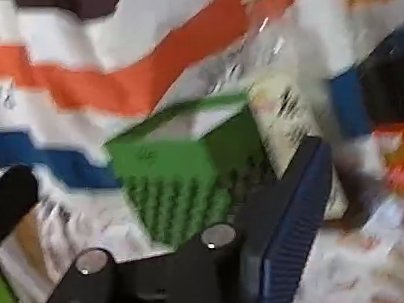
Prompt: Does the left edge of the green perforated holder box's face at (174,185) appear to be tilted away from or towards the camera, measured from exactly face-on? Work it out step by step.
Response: Normal (right, down, forward): x=-0.64, y=0.46, z=-0.61
Result: Away.

